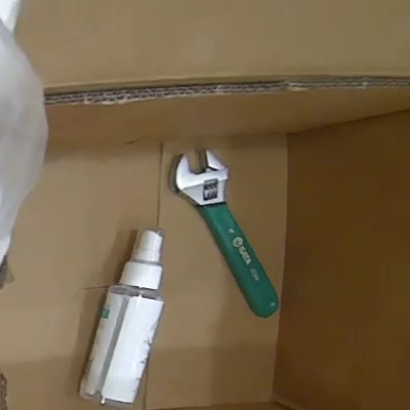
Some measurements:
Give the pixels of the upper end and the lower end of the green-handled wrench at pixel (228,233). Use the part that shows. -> (185,153) and (269,316)
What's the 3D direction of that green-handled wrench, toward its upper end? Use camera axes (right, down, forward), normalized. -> [-0.42, -0.84, -0.33]
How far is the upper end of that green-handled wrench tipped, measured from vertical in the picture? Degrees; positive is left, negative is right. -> 27
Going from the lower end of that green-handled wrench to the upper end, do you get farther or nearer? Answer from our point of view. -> nearer
